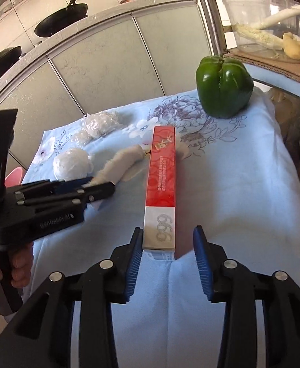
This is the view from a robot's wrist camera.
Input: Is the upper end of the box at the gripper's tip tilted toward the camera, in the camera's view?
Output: nope
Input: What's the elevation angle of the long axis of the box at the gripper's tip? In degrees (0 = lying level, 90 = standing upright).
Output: 2 deg
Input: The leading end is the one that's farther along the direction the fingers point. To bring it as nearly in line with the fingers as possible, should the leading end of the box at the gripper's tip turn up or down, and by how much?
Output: turn it 43 deg down
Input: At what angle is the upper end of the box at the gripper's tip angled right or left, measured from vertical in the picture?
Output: 3 deg right
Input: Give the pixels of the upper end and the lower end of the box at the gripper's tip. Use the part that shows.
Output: [165, 125] and [157, 260]
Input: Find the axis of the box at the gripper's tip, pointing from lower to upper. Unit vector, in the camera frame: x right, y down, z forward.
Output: (0.09, -0.83, 0.55)
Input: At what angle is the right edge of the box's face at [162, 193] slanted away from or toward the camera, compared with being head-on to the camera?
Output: 3 deg toward the camera
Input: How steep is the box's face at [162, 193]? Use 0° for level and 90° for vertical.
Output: 16 deg
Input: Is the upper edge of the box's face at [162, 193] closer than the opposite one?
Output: nope
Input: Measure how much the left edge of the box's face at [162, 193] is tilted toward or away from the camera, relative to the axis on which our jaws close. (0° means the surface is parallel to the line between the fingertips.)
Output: 1 deg away from the camera
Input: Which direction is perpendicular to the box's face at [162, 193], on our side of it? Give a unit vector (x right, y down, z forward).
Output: (-0.10, -0.55, -0.83)
